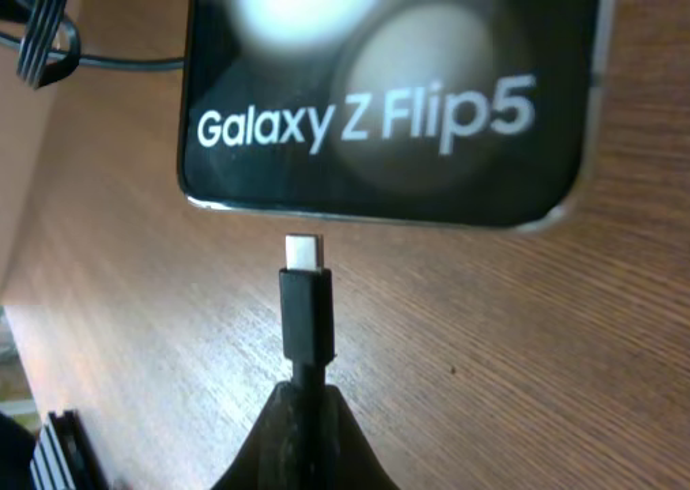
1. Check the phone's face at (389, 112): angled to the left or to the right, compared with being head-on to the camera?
Left
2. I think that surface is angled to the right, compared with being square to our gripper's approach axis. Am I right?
No
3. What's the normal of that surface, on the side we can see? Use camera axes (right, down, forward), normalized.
(-0.49, -0.03, -0.87)
